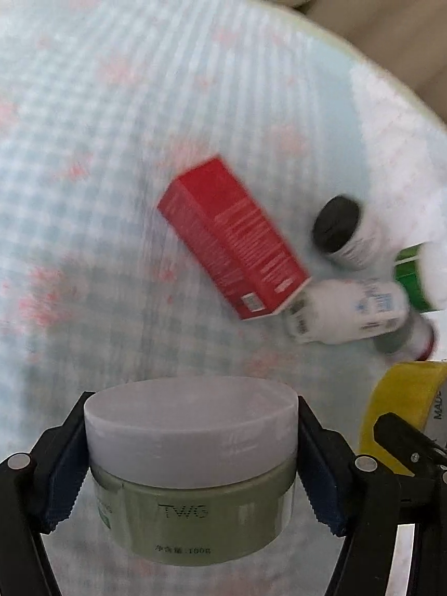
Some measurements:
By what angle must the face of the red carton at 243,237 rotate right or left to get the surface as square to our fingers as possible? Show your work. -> Normal (right, down, forward): x=0.36, y=-0.11, z=-0.93
Fingers: x=-0.10, y=-0.20, z=0.98
Result: Turn it 16 degrees left
